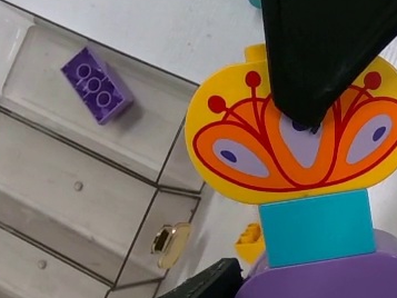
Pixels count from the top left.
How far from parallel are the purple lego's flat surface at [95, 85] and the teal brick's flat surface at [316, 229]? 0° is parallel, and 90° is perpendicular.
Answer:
17°
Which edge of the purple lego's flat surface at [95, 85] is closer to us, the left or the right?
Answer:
the right edge
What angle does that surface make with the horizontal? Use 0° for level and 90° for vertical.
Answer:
3°
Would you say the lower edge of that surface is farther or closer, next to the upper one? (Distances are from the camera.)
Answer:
closer
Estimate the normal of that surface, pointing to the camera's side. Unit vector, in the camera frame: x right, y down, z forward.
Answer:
x=-0.41, y=-0.22, z=-0.89
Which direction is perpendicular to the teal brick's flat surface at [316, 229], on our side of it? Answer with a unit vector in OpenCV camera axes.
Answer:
x=-0.33, y=0.06, z=-0.94
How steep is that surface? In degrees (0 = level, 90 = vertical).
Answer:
16°
